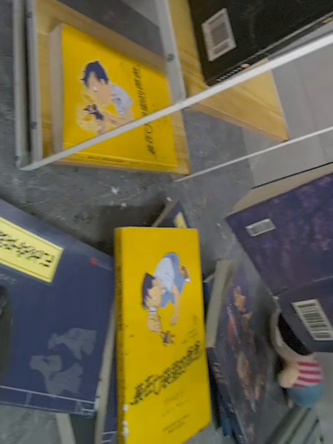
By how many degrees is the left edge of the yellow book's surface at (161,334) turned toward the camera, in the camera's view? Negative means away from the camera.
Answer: 50
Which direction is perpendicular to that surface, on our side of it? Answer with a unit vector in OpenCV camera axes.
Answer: (0.77, -0.12, -0.63)
